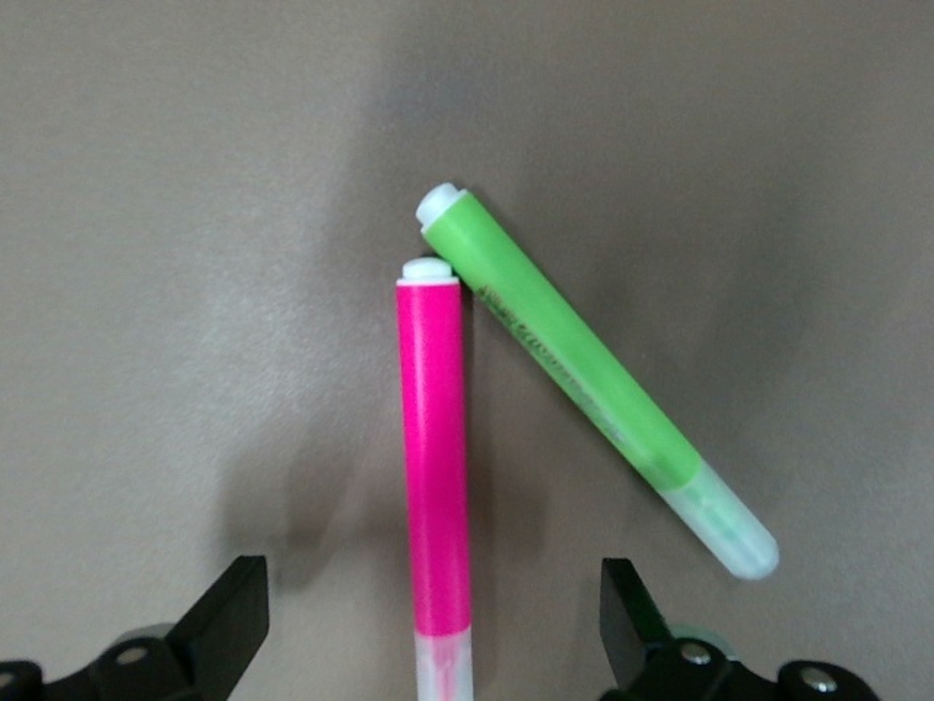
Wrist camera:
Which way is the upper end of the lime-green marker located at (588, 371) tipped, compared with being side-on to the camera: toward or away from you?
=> Toward.
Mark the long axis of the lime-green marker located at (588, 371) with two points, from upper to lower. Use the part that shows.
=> (427, 195) and (769, 572)
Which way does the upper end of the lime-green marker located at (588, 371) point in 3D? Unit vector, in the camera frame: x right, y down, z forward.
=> x=-0.68, y=-0.72, z=-0.12
